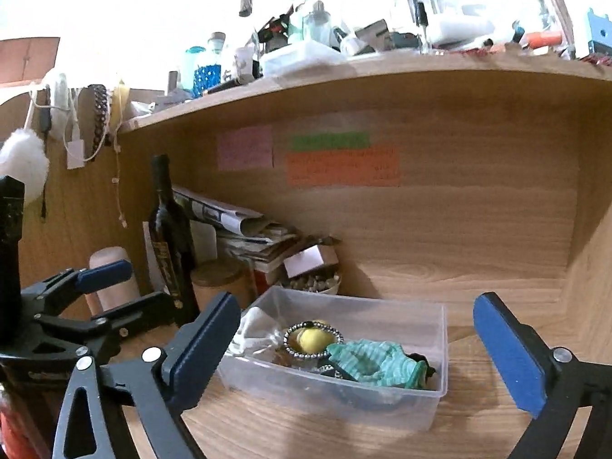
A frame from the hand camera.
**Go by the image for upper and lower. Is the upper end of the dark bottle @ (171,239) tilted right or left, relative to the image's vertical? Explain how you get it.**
Ends: upper (162,154); lower (191,321)
Result: left

